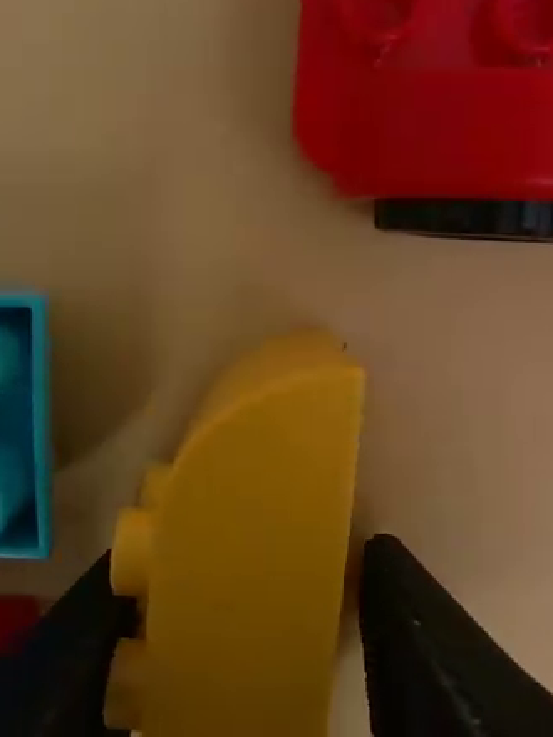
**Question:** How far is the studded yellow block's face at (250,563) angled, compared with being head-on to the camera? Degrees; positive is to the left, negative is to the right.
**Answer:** -1

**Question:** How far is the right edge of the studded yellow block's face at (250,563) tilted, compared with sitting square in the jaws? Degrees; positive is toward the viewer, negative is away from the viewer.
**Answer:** -1

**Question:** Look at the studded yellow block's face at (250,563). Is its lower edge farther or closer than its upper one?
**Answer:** farther

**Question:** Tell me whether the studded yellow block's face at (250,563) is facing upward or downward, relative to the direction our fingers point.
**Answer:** upward

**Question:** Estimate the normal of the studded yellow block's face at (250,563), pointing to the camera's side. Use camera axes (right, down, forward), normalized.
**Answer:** [0.06, 0.15, -0.99]

